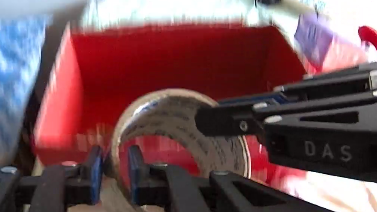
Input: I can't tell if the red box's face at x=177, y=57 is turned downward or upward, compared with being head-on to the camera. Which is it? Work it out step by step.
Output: Normal (right, down, forward): x=0.16, y=0.73, z=-0.67
Result: down
